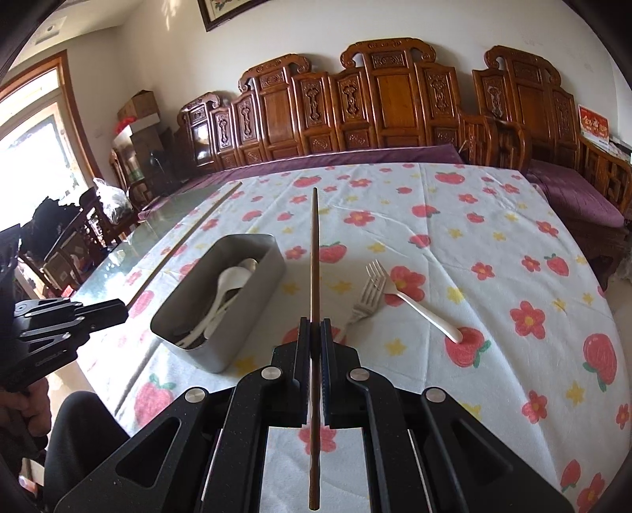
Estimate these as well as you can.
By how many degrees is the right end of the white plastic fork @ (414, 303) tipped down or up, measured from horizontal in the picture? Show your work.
Ends: right (461, 341); left (366, 266)
Result: 39° down.

